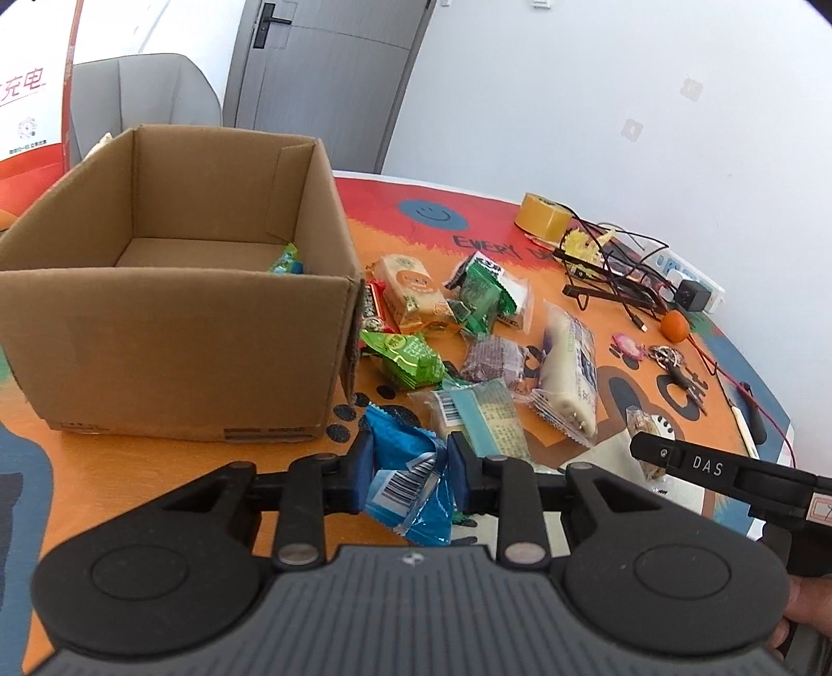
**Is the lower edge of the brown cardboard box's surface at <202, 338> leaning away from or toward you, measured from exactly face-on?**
Away.

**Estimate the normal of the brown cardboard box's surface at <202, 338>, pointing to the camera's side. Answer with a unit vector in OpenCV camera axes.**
x=0.26, y=0.67, z=-0.70

